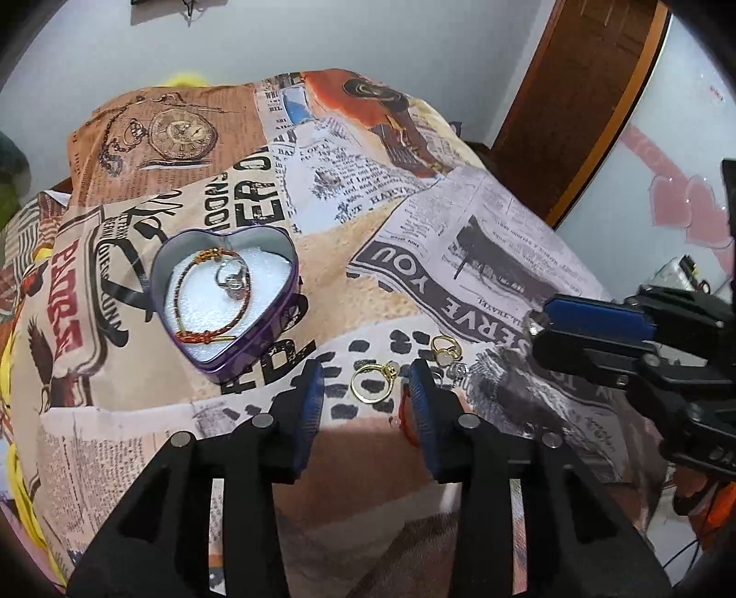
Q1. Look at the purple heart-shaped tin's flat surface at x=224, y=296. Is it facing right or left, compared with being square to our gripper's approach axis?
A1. Right.

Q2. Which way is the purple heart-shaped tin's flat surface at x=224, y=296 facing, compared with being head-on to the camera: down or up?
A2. Up.

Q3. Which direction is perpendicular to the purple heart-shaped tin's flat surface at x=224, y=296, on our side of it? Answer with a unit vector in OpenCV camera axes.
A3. x=0.16, y=-0.47, z=-0.87

